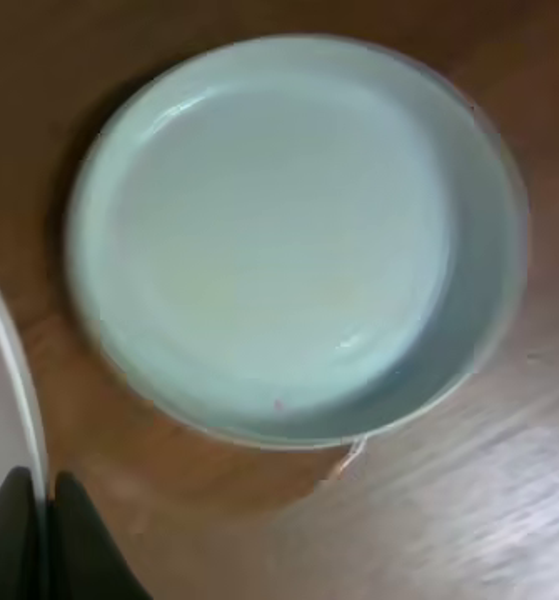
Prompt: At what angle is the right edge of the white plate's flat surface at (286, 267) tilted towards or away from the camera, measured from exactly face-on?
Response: 15 deg away from the camera

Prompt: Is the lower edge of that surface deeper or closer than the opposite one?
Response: Closer

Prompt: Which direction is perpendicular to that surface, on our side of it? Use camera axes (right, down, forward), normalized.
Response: [0.25, -0.09, -0.96]

